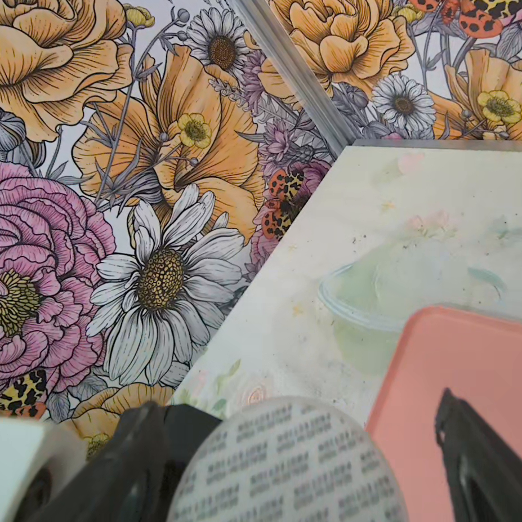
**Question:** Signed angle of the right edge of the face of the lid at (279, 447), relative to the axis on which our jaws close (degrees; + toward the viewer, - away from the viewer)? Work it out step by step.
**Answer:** Normal (right, down, forward): [-0.10, -0.66, -0.75]
Line between the fingertips: [0.99, 0.02, -0.12]
Result: 1

